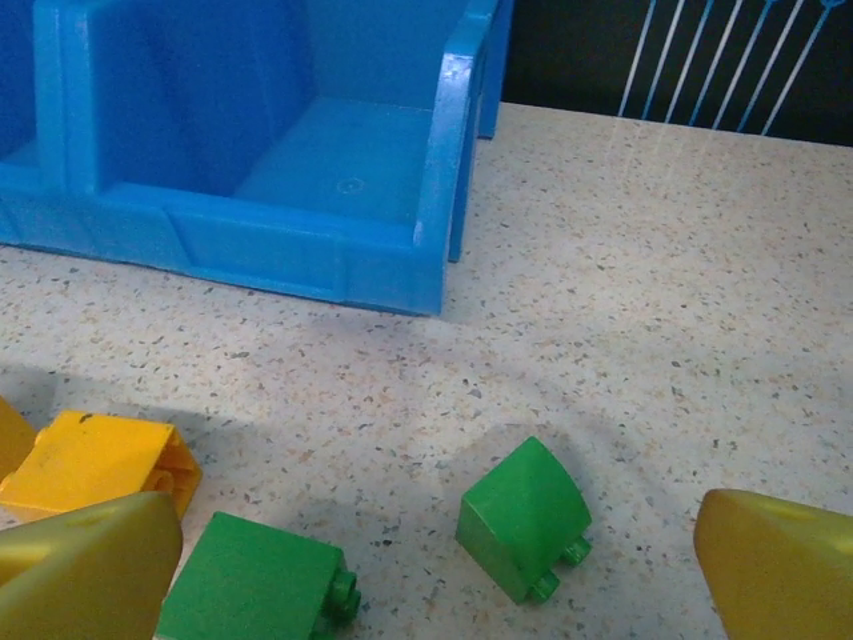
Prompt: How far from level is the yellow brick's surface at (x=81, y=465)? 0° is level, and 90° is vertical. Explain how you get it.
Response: Normal (right, down, forward): x=0.03, y=-0.68, z=-0.74
Up: x=0.03, y=-0.69, z=-0.73
Result: 1°

